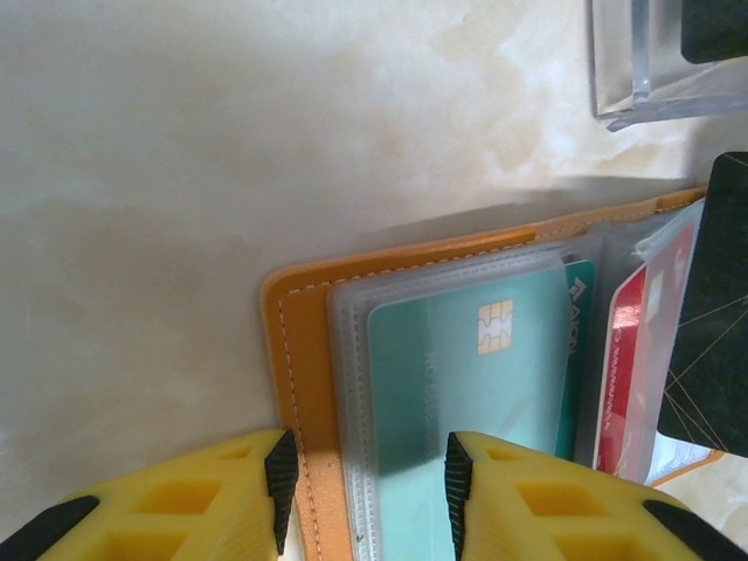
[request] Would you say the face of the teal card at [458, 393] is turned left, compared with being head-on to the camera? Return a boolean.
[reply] False
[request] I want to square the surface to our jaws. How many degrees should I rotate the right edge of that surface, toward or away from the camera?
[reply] Turn it 23° toward the camera.
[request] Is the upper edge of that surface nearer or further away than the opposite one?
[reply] Nearer.
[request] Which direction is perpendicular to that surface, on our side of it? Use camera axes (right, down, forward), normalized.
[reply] [0.40, 0.29, -0.87]
